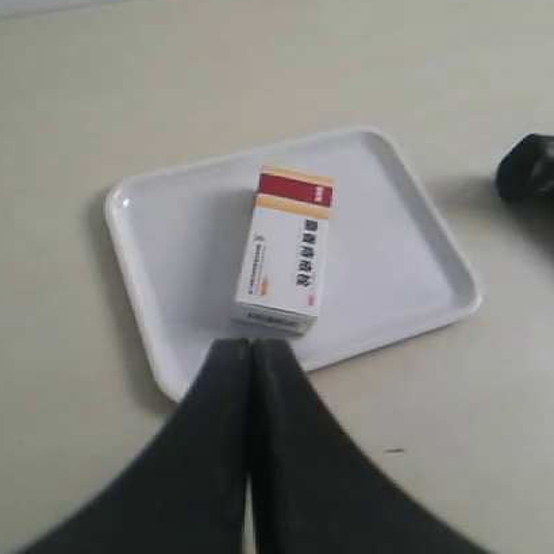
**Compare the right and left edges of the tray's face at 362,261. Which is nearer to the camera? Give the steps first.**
Normal (right, down, forward): (0.16, -0.48, -0.86)
Result: left

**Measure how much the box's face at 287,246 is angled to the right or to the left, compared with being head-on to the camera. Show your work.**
Normal (right, down, forward): (0.16, -0.47, -0.87)
Result: right by 12°

